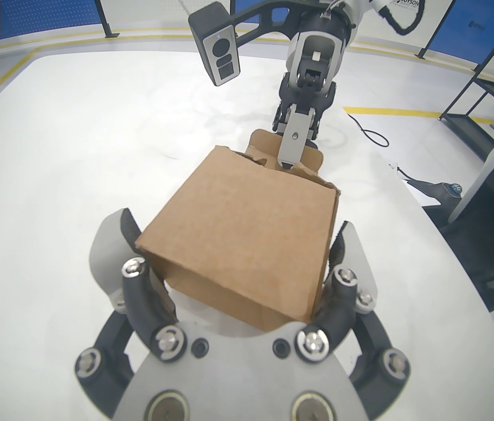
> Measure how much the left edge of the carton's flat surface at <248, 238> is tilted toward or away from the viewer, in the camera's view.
8° toward
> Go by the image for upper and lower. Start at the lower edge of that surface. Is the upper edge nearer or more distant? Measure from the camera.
more distant
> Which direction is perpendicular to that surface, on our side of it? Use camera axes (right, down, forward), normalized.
x=0.12, y=-0.54, z=-0.83
